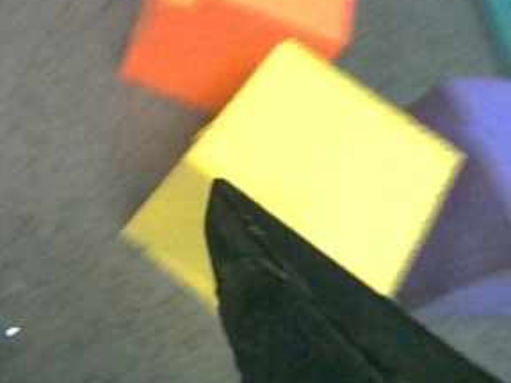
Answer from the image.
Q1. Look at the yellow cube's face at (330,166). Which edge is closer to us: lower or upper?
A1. Lower.

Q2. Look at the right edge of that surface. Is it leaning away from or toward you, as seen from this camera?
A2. Away.

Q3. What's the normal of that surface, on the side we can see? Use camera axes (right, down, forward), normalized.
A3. x=0.40, y=-0.42, z=-0.81

